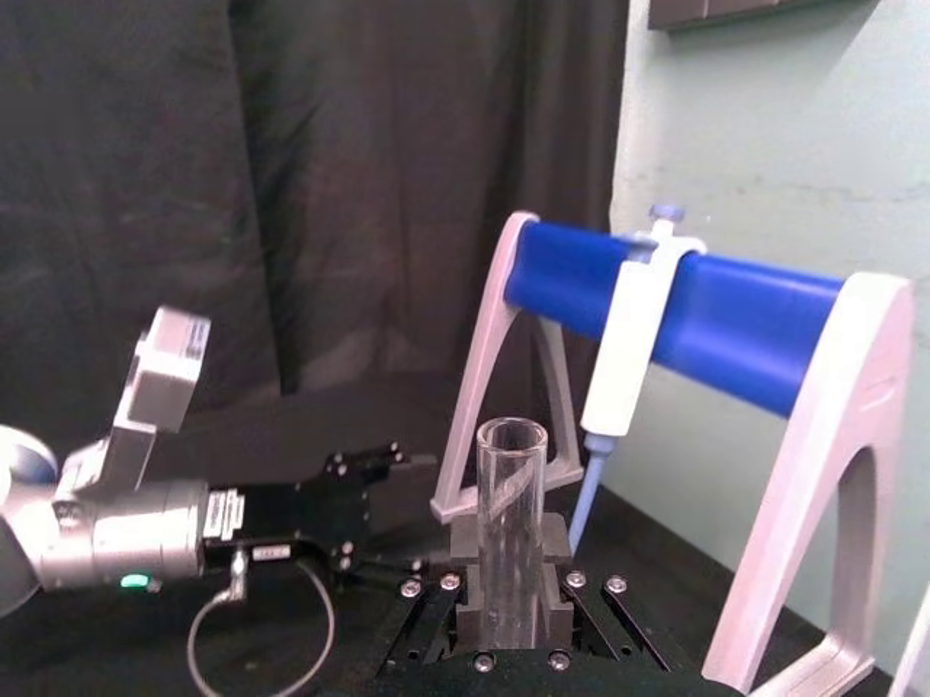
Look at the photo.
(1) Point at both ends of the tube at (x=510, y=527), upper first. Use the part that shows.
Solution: (x=508, y=418) and (x=513, y=648)
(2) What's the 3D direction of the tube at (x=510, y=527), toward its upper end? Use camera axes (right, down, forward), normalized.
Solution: [-0.04, -0.97, -0.22]
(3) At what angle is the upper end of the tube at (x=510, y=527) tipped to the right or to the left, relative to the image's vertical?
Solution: to the left by 1°
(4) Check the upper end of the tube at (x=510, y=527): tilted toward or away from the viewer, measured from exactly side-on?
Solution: toward the viewer
